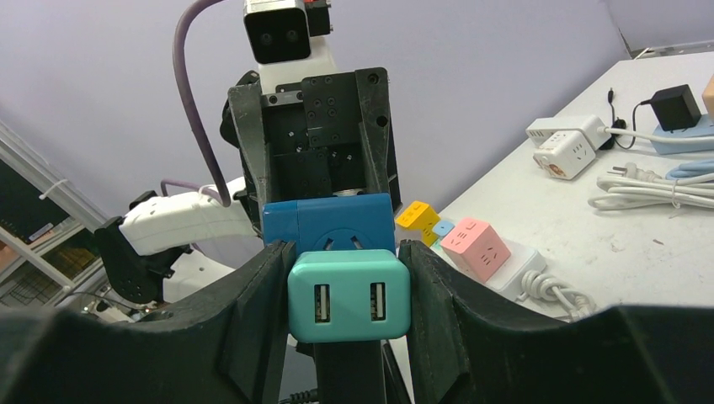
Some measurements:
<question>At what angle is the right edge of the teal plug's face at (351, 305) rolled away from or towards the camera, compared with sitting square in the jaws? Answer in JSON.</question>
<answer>{"direction": "towards", "degrees": 2}</answer>
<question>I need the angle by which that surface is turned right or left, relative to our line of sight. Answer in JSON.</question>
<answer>{"direction": "left", "degrees": 2}</answer>
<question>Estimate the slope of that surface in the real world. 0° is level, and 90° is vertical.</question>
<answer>67 degrees</answer>
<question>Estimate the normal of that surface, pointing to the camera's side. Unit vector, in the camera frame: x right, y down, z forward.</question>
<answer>(-0.02, -0.10, -1.00)</answer>
